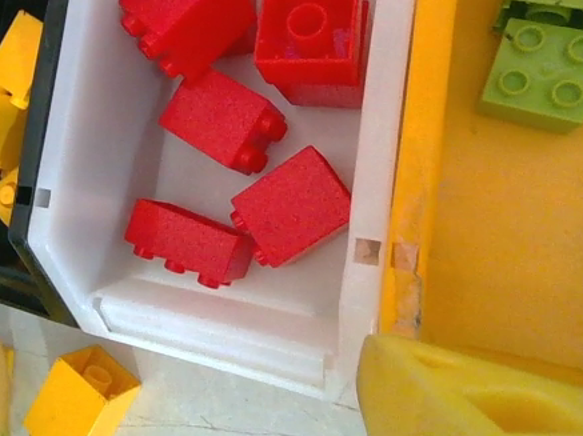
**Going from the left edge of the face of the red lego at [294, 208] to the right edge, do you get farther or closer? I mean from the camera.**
closer

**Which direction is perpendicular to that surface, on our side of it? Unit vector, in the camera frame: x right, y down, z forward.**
x=-0.20, y=-0.01, z=-0.98

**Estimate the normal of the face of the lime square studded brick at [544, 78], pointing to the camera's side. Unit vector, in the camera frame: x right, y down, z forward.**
x=-0.20, y=-0.04, z=-0.98

